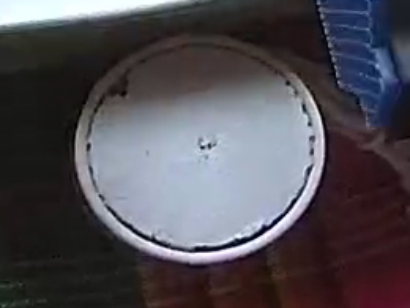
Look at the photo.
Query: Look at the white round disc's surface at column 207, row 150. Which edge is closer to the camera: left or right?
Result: The left edge
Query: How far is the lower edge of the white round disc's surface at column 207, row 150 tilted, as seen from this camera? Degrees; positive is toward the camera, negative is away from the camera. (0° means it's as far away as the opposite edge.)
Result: 5
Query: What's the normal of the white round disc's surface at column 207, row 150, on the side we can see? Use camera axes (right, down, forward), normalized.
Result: [0.16, -0.08, -0.98]
